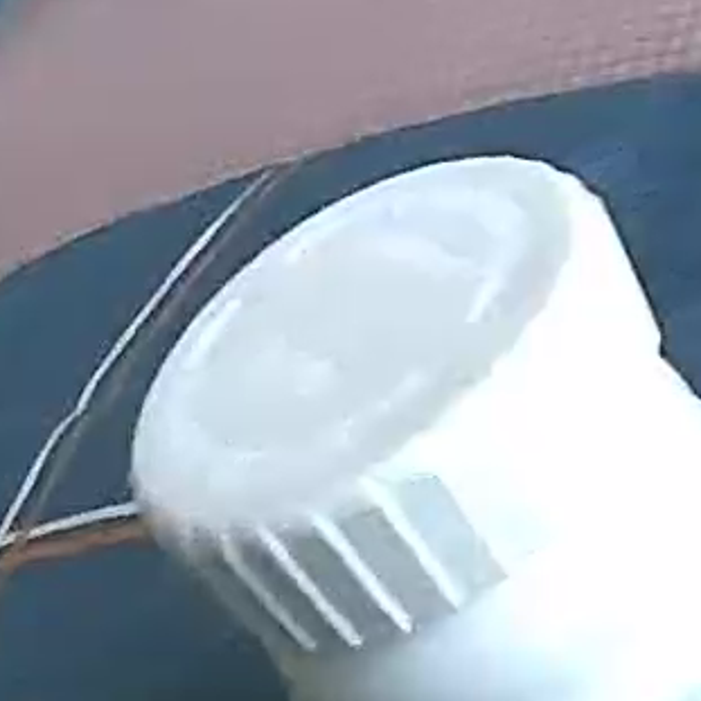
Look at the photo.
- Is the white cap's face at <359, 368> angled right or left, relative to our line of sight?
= left
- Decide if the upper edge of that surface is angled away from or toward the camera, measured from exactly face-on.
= away from the camera
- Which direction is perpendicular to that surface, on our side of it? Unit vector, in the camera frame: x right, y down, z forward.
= (-0.48, -0.68, -0.55)
